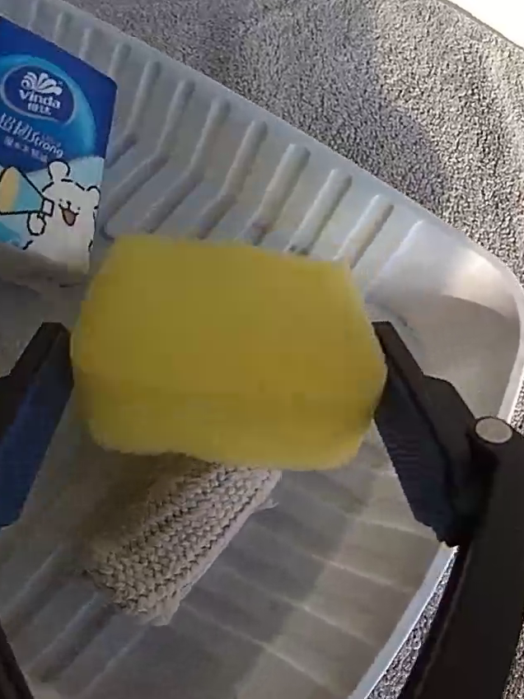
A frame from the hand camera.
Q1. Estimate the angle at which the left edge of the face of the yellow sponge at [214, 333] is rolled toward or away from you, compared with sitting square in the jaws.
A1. 1 deg toward me.

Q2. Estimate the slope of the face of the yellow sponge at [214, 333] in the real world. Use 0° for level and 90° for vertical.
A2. 29 deg.

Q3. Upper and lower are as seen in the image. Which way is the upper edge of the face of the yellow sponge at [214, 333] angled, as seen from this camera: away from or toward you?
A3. Away from me.

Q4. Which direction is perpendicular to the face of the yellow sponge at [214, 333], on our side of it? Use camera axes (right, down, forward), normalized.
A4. (0.08, -0.71, -0.70)

